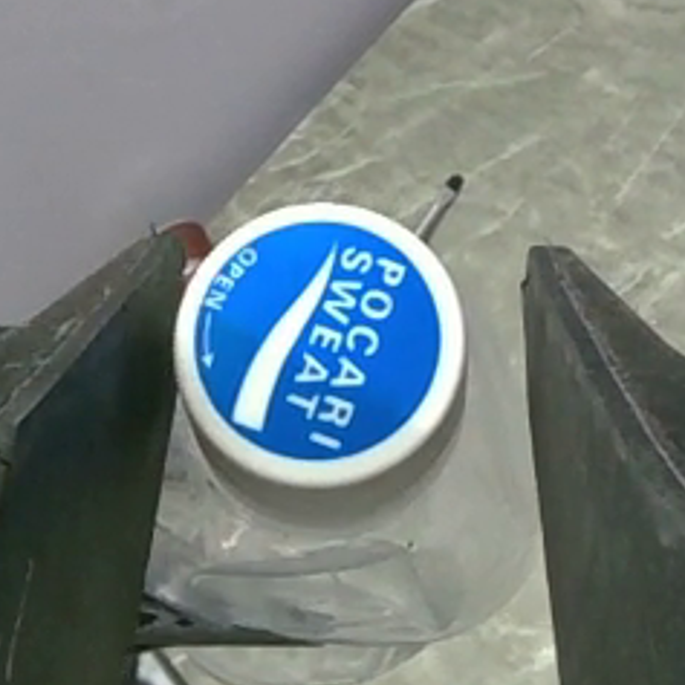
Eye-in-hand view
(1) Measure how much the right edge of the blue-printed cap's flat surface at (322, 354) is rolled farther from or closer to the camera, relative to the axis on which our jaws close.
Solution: 0 degrees
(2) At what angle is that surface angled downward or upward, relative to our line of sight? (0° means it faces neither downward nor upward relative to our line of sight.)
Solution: Upward by 10 degrees
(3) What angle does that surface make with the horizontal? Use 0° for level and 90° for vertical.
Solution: 26 degrees
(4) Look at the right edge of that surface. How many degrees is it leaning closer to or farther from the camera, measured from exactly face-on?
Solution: Closer to the camera by 4 degrees
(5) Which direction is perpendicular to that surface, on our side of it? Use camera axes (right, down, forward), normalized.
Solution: [-0.05, -0.19, -0.98]
